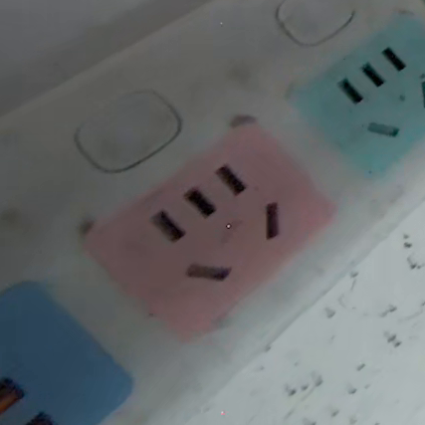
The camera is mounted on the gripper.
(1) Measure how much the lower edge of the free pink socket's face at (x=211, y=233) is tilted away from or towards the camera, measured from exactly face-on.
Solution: 8 deg towards.
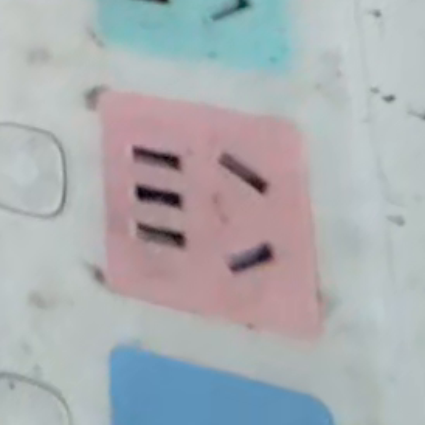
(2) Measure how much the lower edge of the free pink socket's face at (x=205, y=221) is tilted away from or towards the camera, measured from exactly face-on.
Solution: 2 deg towards.
